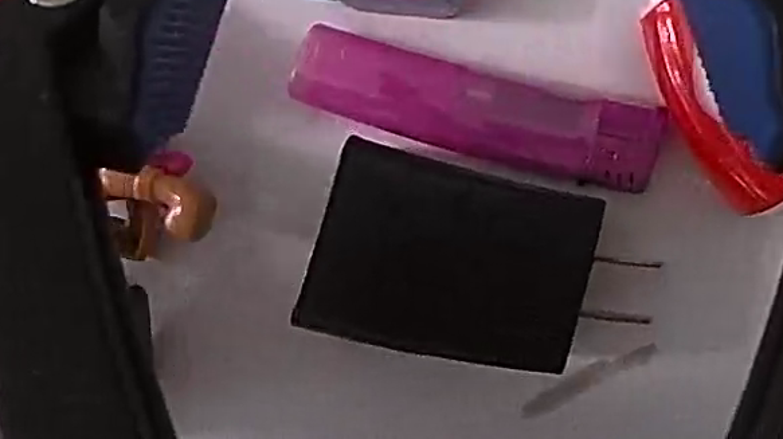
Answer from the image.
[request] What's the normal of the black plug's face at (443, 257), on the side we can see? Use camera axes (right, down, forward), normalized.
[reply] x=-0.05, y=0.02, z=-1.00
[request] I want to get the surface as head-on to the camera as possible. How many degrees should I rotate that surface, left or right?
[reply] 0 degrees
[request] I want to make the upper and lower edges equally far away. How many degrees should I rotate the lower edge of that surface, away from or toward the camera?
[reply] turn it 4 degrees toward the camera
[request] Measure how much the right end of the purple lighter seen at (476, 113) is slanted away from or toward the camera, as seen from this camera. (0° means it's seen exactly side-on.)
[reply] 6 degrees toward
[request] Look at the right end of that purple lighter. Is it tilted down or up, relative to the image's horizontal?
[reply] down
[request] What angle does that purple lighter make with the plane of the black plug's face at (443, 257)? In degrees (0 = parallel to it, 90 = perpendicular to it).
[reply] 6 degrees
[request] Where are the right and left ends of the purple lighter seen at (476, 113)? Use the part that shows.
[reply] (659, 157) and (297, 53)
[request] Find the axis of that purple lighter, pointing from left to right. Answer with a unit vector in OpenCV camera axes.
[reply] x=0.93, y=0.35, z=-0.15
